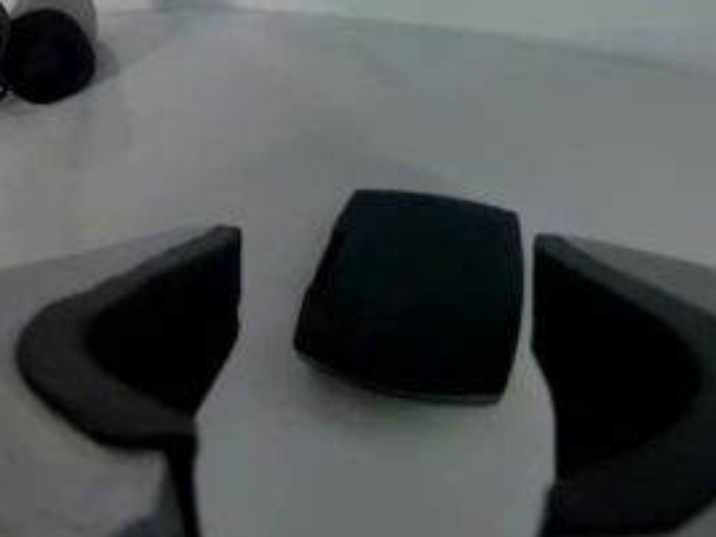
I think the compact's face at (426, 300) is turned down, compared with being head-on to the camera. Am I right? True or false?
False.
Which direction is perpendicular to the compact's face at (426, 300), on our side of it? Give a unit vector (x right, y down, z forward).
(-0.13, -0.45, -0.89)
